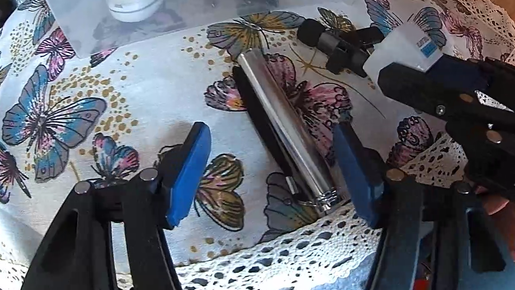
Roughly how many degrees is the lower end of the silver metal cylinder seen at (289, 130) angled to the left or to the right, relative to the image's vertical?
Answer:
28 deg right.
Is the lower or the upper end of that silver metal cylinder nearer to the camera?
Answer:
Lower.
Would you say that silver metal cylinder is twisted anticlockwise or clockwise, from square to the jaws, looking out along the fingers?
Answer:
Anticlockwise.
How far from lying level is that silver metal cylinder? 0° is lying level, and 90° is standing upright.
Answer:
4 deg.
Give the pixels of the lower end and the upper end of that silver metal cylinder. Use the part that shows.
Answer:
(331, 208) and (248, 49)
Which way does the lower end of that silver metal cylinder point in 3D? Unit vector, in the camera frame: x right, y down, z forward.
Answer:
[0.41, 0.89, -0.22]
